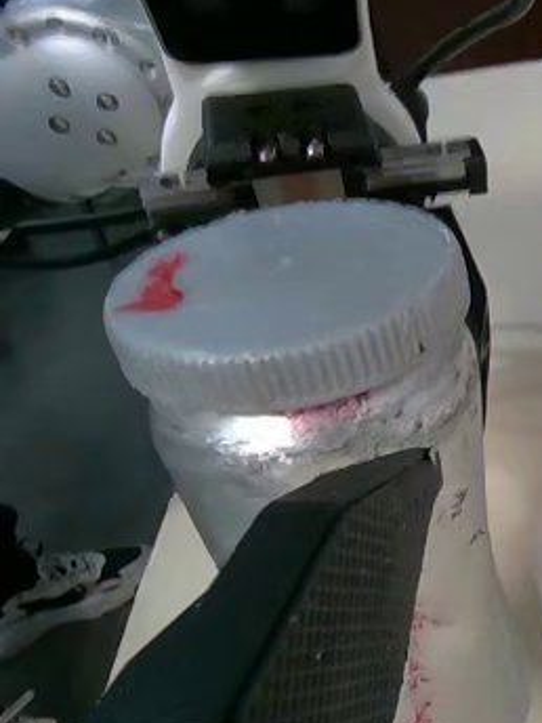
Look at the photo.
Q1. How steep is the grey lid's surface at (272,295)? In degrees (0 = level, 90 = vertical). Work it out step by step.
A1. Normal (right, down, forward): [-0.27, -0.80, -0.54]
Up: [-0.34, -0.77, -0.54]
Result: 4°.

